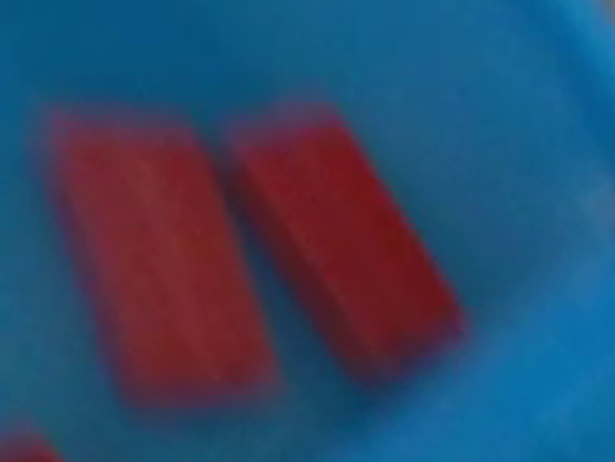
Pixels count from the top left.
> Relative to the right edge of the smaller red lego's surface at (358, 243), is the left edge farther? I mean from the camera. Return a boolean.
False
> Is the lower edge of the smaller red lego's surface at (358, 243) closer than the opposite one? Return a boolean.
True
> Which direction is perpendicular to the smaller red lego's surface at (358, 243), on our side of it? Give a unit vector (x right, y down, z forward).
x=0.30, y=-0.37, z=-0.88
